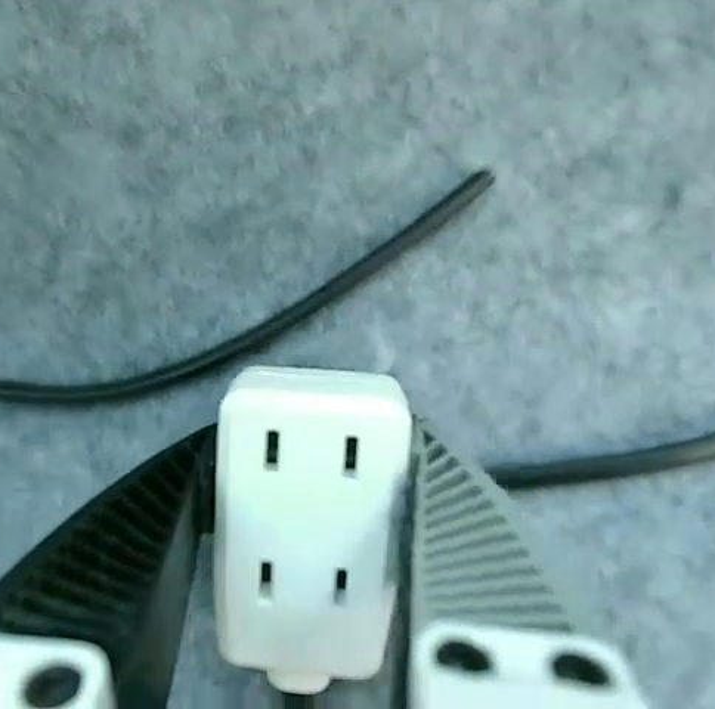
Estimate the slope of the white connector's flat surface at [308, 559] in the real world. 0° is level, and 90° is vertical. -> 5 degrees
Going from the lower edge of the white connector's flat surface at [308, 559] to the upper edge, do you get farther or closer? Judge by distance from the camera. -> closer
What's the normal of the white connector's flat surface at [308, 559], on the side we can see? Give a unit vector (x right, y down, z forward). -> (0.05, 0.22, -0.97)
